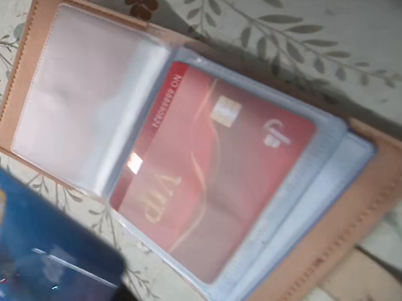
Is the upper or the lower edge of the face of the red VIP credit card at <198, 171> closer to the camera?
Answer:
Upper
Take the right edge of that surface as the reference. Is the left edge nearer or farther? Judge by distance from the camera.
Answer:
Farther
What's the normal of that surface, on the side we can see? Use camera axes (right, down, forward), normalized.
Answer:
[-0.29, 0.26, -0.92]
